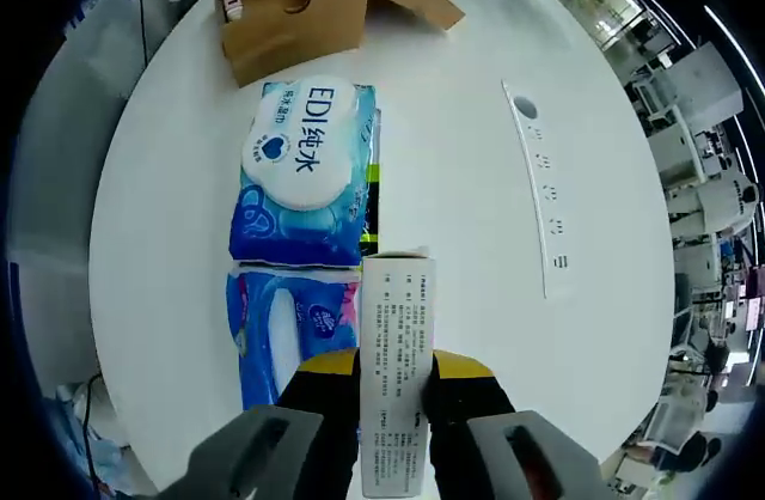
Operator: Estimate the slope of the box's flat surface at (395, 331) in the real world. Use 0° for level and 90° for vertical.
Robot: 9°
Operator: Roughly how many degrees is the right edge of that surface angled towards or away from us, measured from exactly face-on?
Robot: 4° away
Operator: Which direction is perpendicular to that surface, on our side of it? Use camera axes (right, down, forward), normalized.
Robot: (0.02, -0.18, -0.98)
